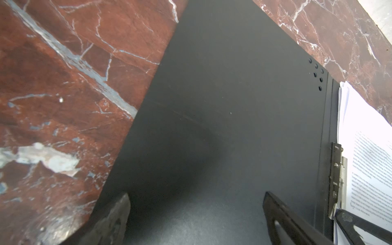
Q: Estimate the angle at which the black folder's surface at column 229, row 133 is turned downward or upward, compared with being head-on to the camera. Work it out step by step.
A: Normal (right, down, forward): [0.38, -0.13, -0.92]
Result: 5 deg up
